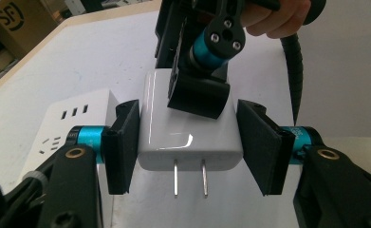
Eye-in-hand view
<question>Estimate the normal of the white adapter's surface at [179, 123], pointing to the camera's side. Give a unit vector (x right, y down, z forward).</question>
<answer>(0.09, -0.64, -0.77)</answer>
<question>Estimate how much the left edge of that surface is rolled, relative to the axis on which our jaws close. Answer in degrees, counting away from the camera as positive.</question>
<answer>-2</answer>
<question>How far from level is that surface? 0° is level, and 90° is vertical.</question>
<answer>17 deg</answer>
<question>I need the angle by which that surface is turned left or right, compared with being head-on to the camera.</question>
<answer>Right by 5 deg</answer>
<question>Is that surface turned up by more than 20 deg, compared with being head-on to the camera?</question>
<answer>Yes</answer>
